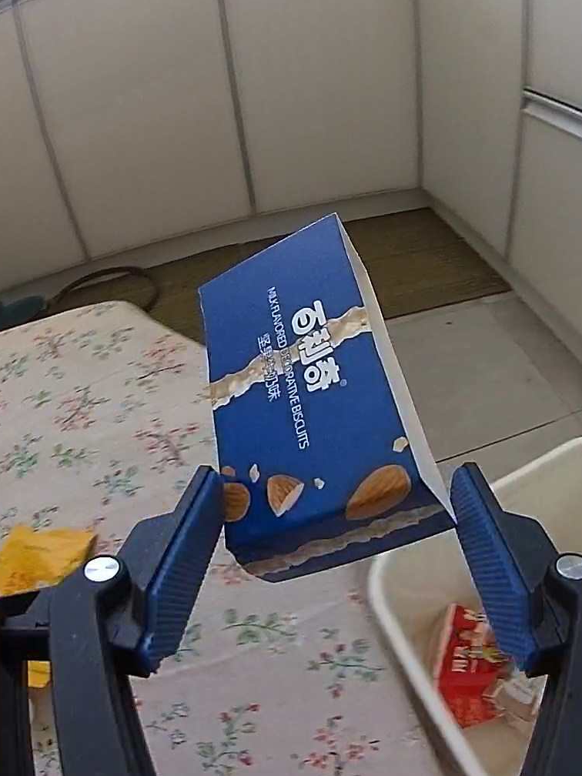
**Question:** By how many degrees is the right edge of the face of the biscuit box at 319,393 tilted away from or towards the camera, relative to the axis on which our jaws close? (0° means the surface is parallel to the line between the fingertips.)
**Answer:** 25 deg towards

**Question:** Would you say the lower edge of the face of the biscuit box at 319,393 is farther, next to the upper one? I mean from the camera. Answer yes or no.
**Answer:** No

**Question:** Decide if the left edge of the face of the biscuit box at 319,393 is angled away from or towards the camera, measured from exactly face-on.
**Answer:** Away

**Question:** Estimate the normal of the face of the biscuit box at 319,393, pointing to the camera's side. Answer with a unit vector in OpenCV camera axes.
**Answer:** [-0.50, -0.33, -0.80]

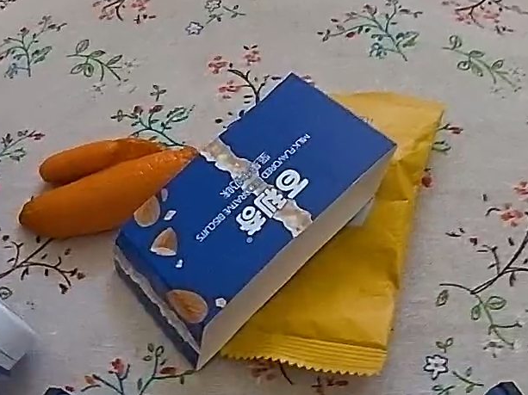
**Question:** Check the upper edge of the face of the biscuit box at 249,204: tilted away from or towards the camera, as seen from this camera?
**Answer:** Away

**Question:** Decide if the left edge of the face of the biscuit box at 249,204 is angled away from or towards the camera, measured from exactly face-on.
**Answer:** Away

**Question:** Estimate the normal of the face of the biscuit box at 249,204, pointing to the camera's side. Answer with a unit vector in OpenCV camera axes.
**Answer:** [-0.29, -0.46, -0.84]

